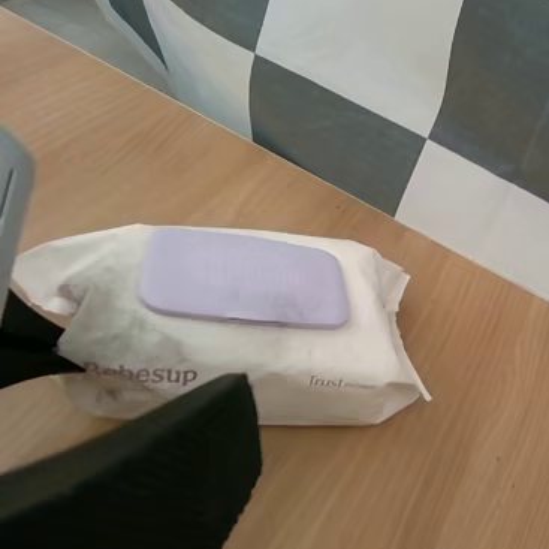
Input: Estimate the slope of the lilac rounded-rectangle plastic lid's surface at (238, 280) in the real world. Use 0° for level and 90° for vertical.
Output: 6 degrees
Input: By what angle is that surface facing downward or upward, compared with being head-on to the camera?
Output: up by 32 degrees
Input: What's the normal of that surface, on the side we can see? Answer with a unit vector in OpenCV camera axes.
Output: [0.16, -0.54, -0.83]
